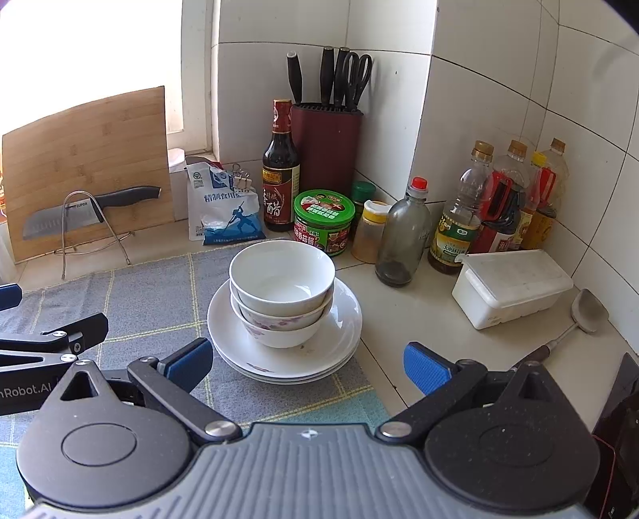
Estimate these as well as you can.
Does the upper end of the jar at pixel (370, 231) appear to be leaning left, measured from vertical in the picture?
No
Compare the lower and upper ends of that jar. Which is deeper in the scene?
Lower
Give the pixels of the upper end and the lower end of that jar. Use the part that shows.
(378, 201) and (361, 261)
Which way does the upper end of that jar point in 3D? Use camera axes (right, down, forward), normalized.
[0.16, -0.81, -0.56]
